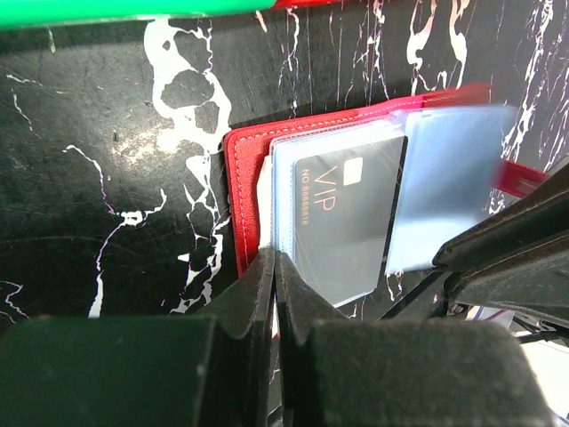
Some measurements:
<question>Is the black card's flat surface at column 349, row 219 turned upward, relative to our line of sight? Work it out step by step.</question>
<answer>Normal (right, down, forward): (0.54, 0.41, -0.74)
Result: no</answer>
